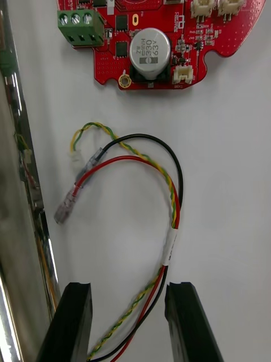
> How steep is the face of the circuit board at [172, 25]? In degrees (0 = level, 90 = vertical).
10 degrees
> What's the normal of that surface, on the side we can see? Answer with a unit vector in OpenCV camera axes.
(-0.14, 0.25, -0.96)
